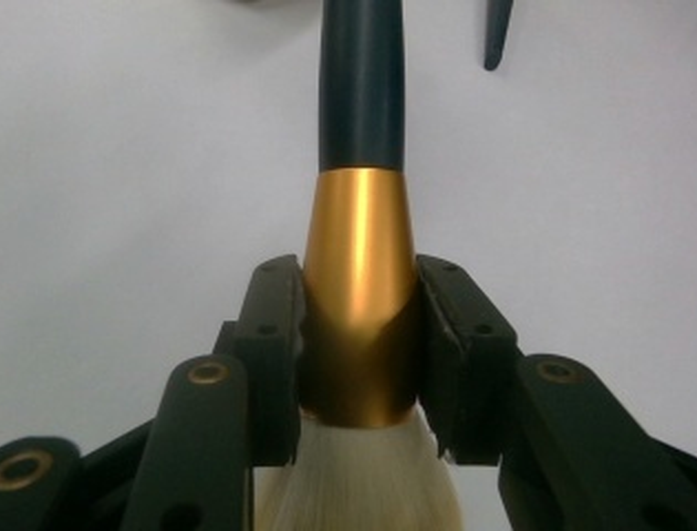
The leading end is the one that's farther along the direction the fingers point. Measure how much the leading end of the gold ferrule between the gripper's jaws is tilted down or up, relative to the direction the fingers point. Up by 72°.
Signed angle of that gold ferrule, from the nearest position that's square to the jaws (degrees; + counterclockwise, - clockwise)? -2
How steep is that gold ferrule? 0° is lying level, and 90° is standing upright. 24°.
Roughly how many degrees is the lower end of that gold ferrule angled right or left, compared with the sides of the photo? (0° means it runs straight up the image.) Left by 1°.
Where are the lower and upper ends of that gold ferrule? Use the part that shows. (357, 425) and (363, 169)
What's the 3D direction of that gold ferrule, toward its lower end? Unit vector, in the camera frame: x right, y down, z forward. x=-0.02, y=1.00, z=-0.01
